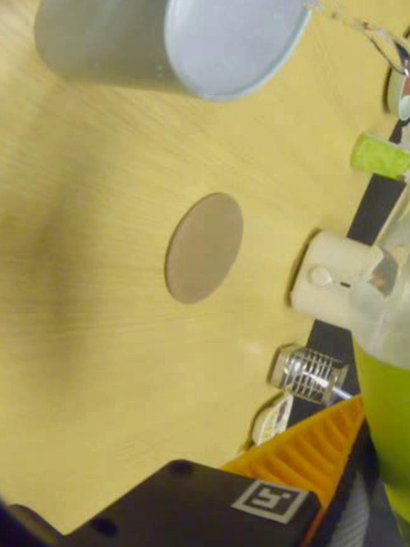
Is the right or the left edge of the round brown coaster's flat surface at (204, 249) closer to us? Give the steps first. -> Normal (right, down, forward): [0.80, 0.34, -0.49]
Result: left
